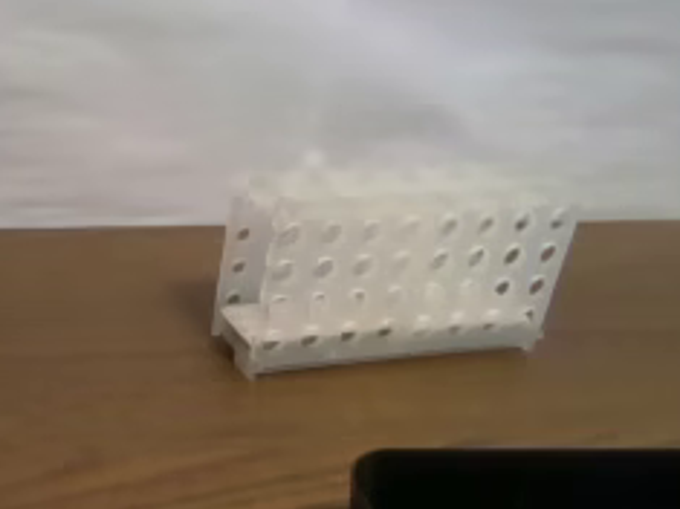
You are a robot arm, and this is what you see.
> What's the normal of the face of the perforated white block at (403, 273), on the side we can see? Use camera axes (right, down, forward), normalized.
x=0.42, y=0.40, z=-0.81
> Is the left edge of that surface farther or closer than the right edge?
closer
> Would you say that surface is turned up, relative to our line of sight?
nope
